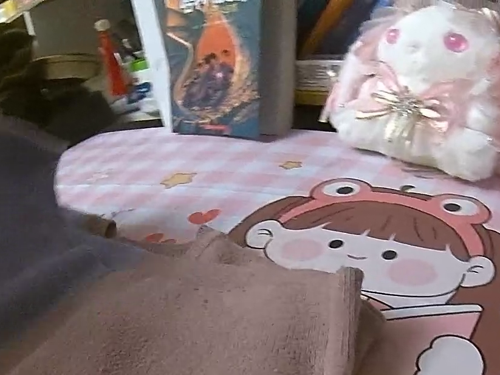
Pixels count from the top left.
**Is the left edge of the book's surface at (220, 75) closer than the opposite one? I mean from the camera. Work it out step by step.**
Normal (right, down, forward): x=-0.73, y=0.20, z=-0.66
Result: Nope

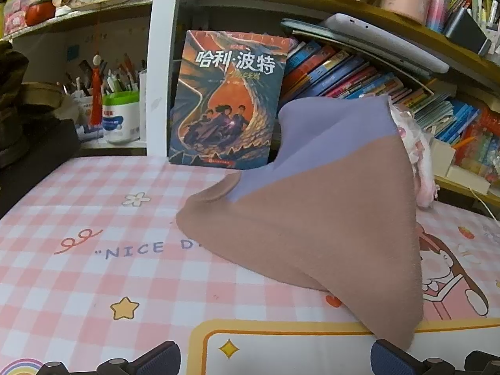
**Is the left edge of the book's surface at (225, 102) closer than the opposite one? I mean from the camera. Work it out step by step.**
Normal (right, down, forward): x=-0.15, y=0.21, z=-0.97
Result: Nope

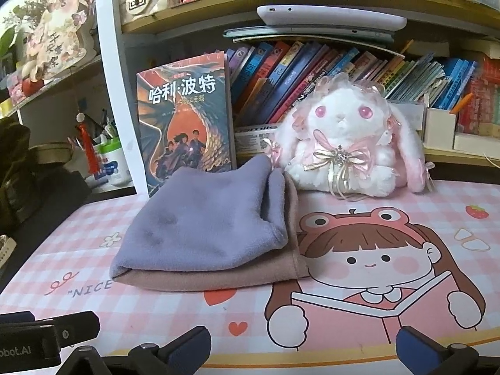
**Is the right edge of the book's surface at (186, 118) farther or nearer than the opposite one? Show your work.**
Normal (right, down, forward): x=-0.34, y=0.22, z=-0.91
Result: Nearer

